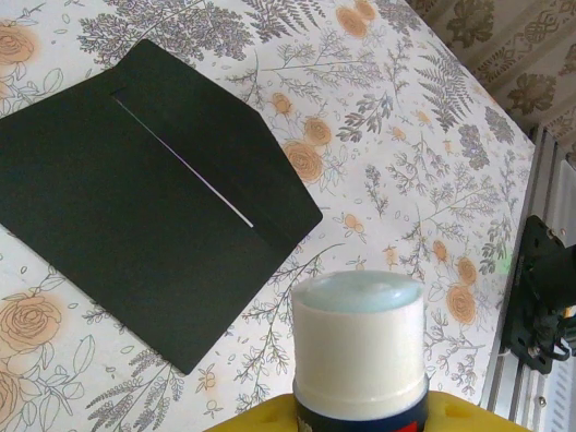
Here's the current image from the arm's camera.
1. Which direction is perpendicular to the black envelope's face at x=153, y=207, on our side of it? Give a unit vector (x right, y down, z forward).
(0.44, -0.42, -0.79)
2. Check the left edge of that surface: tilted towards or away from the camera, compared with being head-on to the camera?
towards
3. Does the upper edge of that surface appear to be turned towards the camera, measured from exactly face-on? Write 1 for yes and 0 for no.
0
